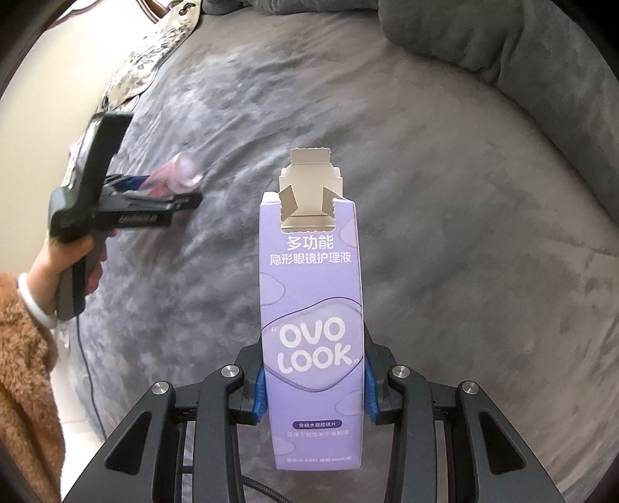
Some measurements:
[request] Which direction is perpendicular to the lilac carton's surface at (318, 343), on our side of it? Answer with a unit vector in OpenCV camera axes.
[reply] [-0.06, -0.19, -0.98]
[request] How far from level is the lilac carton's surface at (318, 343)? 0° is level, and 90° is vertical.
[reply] 15 degrees
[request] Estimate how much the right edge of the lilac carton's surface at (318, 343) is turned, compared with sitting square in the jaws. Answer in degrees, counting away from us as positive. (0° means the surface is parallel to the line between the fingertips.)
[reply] -3
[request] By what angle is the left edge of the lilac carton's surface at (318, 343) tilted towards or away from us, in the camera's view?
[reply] away from us by 1 degree
